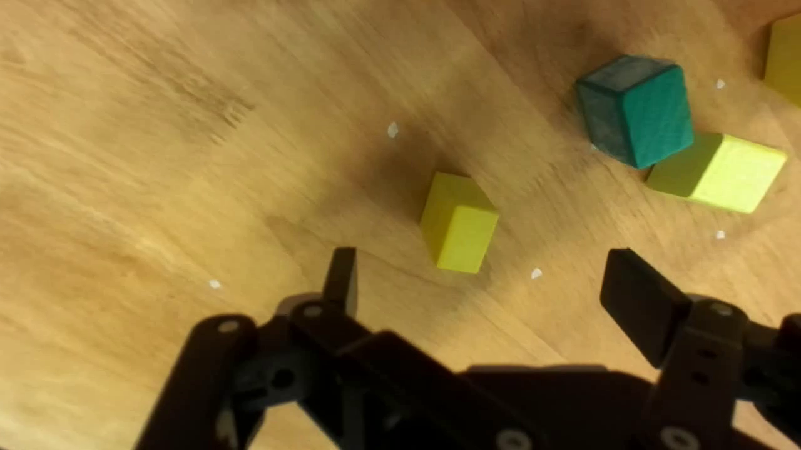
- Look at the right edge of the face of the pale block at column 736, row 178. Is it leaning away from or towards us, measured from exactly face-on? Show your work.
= Normal (right, down, forward): [0.10, 0.44, -0.89]
Result: Away
